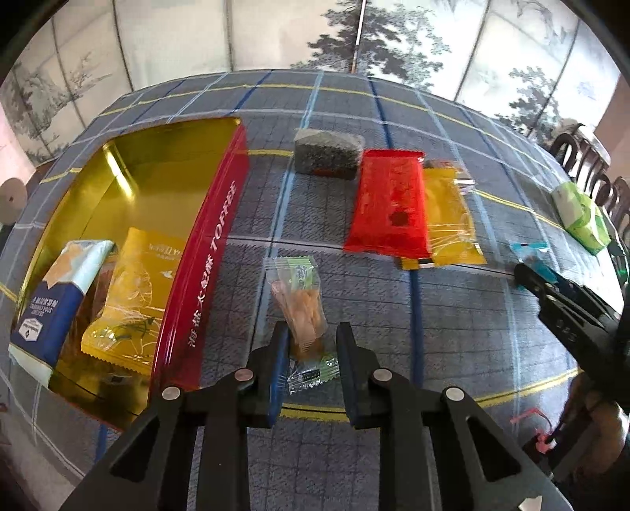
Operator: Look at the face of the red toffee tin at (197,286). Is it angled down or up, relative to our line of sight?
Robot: down
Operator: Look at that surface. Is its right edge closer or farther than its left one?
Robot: farther
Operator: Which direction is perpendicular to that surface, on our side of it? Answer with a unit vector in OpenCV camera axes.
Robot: (1.00, 0.08, 0.04)
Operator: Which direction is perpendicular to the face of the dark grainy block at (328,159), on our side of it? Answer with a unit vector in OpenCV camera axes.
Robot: (-0.11, 0.82, -0.57)
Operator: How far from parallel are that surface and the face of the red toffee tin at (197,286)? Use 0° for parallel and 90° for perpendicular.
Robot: 86°
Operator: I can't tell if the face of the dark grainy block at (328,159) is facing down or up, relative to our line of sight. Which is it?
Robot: down
